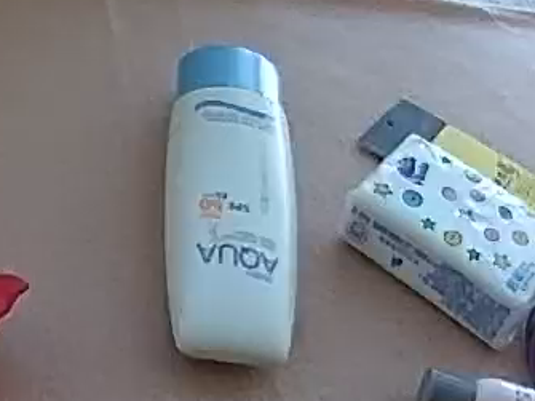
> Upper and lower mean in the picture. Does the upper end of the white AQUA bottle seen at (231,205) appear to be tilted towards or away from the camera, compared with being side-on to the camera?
Away
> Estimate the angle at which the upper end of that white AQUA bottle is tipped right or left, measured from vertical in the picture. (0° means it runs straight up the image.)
0 degrees
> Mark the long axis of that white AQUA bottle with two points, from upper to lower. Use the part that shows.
(228,43) and (229,368)
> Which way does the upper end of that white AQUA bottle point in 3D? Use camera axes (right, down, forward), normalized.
(-0.02, -0.74, 0.67)
